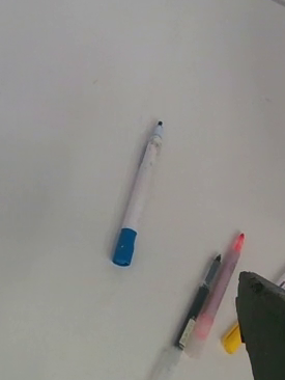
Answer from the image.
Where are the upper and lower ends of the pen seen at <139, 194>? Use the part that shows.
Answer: <160, 121> and <118, 265>
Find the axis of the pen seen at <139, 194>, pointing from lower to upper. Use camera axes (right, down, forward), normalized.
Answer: [0.24, -0.82, 0.52]
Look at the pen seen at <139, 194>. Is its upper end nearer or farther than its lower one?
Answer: Farther.
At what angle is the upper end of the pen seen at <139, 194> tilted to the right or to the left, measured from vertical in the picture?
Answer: 16° right.
